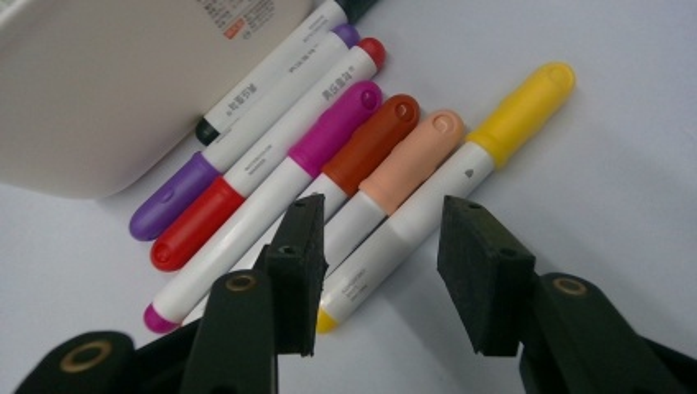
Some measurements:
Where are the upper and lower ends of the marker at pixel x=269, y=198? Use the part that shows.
x=375, y=84 and x=149, y=328

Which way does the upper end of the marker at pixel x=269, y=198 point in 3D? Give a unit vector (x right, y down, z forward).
x=0.68, y=-0.74, z=0.04

